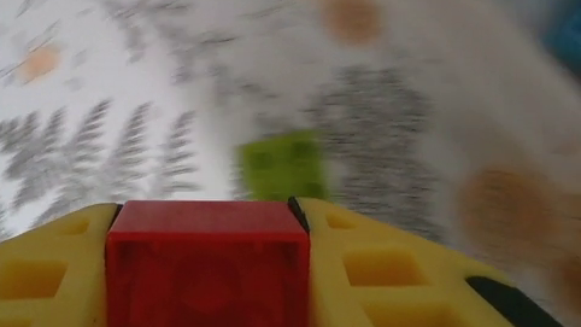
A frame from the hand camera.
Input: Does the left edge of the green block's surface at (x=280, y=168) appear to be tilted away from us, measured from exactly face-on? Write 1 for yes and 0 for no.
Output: 0
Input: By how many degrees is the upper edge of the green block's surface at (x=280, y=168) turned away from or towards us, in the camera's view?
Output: 1 degree away
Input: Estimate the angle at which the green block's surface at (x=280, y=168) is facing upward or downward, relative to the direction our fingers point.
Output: 41 degrees up
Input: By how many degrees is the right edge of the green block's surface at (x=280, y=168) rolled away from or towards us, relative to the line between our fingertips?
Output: 1 degree towards
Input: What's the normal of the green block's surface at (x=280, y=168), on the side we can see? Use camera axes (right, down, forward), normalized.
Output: x=0.17, y=-0.03, z=-0.99
